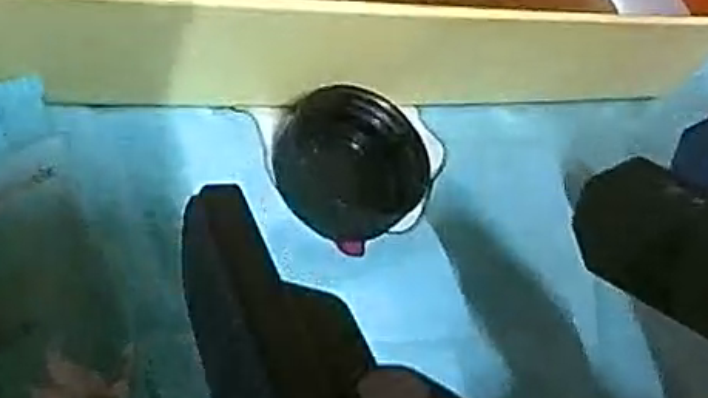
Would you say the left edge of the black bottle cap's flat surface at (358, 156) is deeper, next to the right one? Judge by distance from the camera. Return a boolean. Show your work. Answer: Normal (right, down, forward): [0.50, -0.33, -0.80]
Result: False
